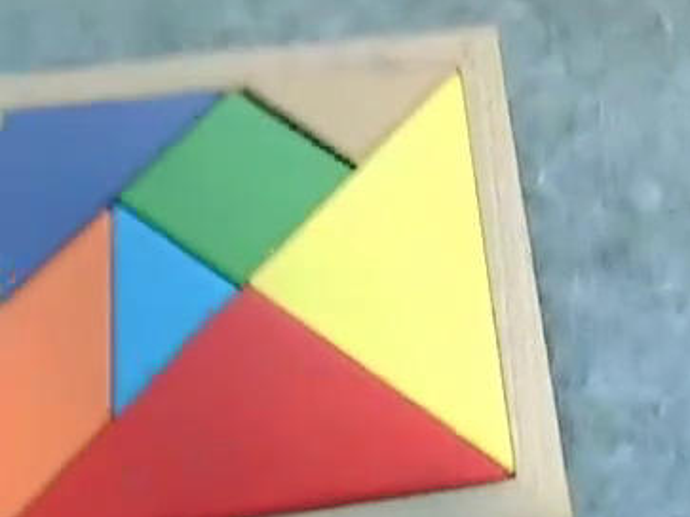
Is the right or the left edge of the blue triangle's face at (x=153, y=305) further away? left
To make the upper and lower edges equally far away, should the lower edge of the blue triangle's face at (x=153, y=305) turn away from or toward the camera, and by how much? turn it away from the camera by 26°
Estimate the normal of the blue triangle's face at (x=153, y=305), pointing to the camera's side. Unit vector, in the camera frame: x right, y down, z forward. [-0.23, -0.45, -0.86]
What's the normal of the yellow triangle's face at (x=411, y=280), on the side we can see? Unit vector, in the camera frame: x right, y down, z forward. [-0.19, -0.46, -0.87]
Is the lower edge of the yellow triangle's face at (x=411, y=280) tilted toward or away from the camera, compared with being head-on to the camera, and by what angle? toward by 26°
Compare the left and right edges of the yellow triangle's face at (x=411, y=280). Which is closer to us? right
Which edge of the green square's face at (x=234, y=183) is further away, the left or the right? left
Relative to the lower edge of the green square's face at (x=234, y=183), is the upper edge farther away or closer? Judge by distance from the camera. farther away
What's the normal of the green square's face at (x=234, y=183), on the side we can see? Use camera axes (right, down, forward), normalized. [-0.22, -0.47, -0.85]
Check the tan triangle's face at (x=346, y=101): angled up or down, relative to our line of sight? up
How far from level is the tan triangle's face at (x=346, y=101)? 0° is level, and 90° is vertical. 1°
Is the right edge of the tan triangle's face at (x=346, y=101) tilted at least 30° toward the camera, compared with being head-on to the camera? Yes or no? no
